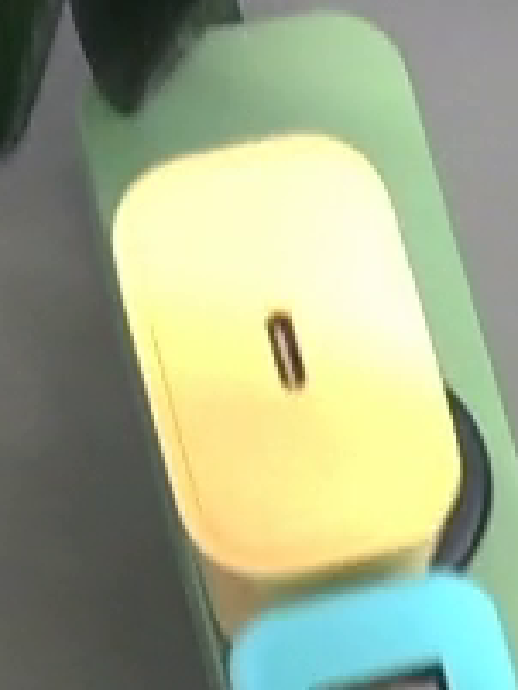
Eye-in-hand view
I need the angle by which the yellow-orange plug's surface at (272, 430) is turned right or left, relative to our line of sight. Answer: right by 2°
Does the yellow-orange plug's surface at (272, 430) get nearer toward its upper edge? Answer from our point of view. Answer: no
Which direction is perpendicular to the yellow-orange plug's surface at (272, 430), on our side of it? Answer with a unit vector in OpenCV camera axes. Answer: x=0.03, y=-0.43, z=-0.90
